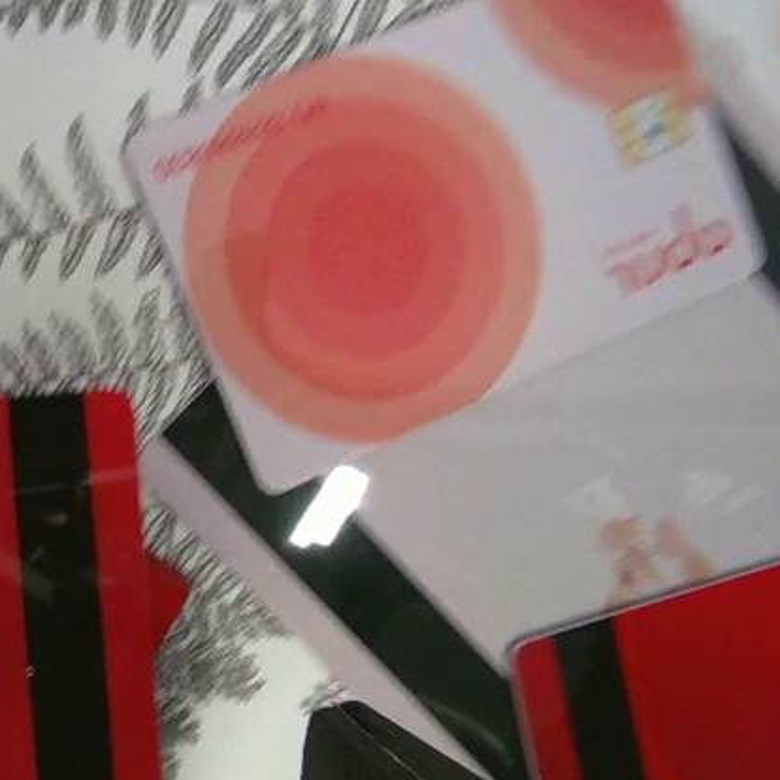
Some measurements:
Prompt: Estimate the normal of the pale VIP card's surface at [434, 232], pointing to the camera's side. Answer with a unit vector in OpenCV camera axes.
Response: [0.53, -0.03, -0.85]

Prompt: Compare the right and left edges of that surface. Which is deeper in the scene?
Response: Right.

